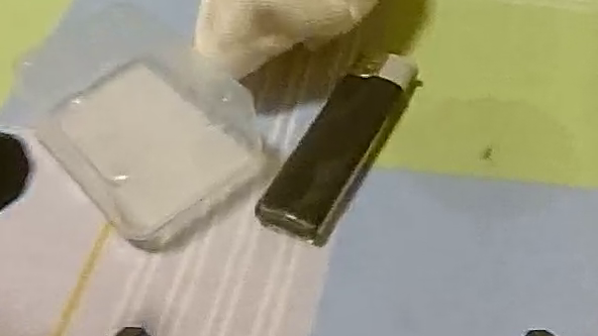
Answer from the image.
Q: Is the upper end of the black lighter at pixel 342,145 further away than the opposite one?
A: yes
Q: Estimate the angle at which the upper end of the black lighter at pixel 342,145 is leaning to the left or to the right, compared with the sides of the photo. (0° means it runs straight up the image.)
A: 34 deg right
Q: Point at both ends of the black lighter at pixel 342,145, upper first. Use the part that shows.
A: 403,55 and 281,236
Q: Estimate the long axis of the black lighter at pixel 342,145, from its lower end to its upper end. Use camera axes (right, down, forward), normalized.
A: x=0.49, y=-0.70, z=0.52
